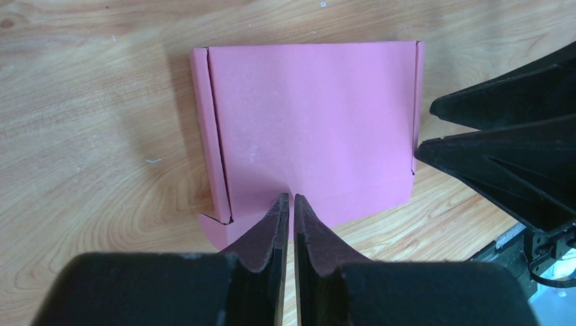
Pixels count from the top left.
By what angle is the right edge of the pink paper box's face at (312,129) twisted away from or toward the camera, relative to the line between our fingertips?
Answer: 24 degrees away
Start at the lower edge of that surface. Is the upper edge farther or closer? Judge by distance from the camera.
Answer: Closer
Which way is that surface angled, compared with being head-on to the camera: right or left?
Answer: Right
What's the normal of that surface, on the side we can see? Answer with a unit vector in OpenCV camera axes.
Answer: [0.40, 0.22, -0.89]
